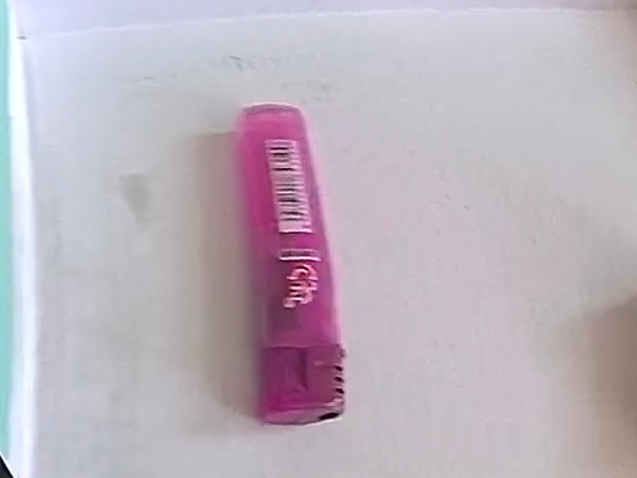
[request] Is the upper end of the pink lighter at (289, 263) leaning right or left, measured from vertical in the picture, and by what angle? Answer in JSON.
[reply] {"direction": "left", "degrees": 8}
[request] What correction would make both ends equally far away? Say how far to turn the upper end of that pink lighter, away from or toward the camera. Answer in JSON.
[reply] {"turn": "toward", "degrees": 29}
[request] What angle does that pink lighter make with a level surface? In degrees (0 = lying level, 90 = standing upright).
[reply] 0 degrees
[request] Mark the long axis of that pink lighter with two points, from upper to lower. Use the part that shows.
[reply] (260, 104) and (303, 424)
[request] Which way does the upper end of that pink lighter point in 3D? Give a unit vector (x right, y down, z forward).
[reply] [-0.17, -0.86, 0.48]
